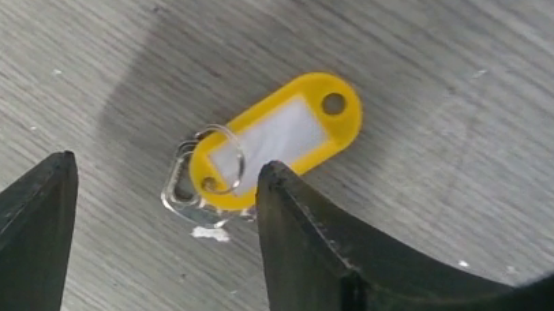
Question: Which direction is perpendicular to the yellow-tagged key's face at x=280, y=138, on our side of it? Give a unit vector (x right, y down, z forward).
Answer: x=0.00, y=0.24, z=-0.97

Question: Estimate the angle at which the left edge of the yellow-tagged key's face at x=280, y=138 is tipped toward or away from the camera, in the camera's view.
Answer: 0°

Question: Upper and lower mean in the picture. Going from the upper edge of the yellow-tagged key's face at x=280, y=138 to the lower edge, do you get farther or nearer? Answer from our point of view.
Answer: Farther

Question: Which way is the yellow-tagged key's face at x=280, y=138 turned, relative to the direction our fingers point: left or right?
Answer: Left

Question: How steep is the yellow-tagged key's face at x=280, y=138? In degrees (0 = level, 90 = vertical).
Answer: 5°

